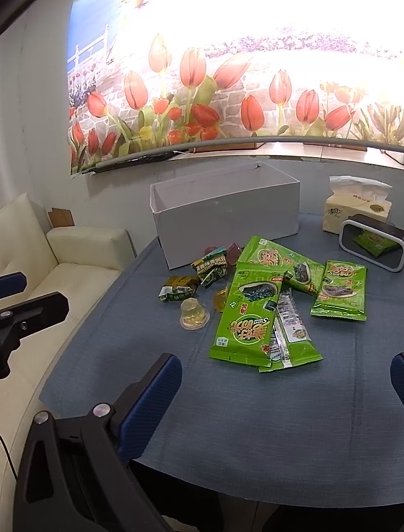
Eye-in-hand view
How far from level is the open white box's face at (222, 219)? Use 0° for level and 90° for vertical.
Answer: 90°
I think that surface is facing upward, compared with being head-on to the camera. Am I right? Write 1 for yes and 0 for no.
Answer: 0
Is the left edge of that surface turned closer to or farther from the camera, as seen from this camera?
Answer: closer to the camera
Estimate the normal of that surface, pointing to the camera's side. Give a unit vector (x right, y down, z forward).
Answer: [0.23, 0.52, -0.82]
